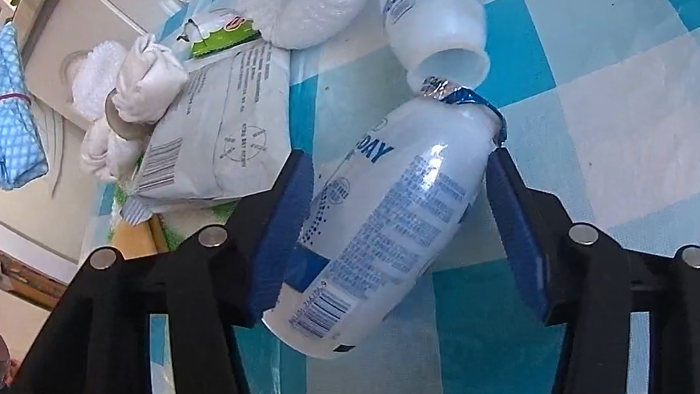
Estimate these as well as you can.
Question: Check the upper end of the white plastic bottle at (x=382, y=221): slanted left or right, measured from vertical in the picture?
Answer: Right

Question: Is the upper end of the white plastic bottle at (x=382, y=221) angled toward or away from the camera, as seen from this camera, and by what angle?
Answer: Toward by 2°

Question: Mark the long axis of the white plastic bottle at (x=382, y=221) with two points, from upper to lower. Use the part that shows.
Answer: (x=462, y=86) and (x=297, y=350)

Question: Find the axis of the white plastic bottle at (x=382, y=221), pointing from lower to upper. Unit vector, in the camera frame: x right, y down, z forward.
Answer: (0.53, -0.85, -0.03)

